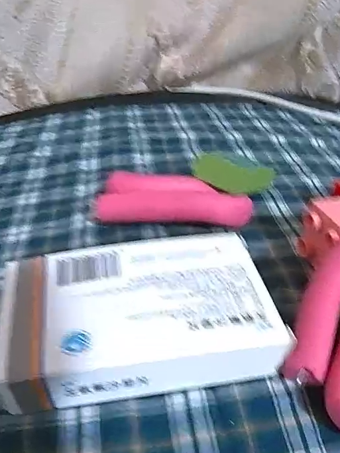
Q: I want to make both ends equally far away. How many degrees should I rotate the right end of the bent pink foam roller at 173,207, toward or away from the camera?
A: Turn it 5° toward the camera
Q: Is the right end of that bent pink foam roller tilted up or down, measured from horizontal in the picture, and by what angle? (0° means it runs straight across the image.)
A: 1° down
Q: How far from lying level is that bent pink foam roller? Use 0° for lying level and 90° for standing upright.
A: 2°
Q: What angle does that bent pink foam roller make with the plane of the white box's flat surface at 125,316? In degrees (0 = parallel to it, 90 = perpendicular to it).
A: 1°
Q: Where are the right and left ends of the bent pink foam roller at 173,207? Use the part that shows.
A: 252,210 and 94,209
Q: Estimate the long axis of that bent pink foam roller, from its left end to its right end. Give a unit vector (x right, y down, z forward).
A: (1.00, 0.01, 0.07)
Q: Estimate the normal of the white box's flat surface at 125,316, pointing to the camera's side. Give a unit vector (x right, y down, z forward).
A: (0.02, -0.83, -0.56)
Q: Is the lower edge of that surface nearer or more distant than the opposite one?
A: Nearer
